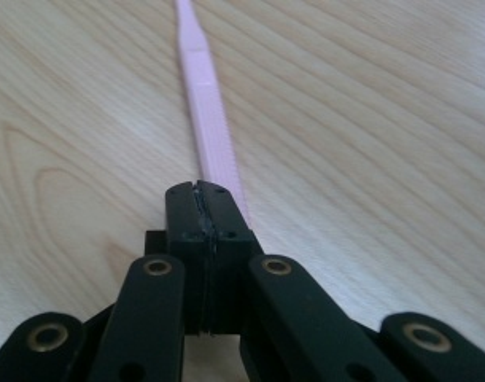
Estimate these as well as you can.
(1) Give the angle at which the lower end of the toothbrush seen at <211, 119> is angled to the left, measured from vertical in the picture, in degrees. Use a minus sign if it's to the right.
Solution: -15
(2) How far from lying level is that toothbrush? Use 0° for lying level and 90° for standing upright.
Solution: 0°
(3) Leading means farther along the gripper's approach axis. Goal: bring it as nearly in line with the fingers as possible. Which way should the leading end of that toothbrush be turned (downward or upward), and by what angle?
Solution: Turn it 48° down
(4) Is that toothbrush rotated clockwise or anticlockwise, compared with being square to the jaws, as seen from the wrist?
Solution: Anticlockwise
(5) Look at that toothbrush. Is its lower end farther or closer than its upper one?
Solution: Closer
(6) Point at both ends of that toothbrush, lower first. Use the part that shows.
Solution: <240, 227> and <178, 0>
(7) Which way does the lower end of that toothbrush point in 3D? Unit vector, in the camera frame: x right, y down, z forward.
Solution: (0.25, 0.90, -0.36)
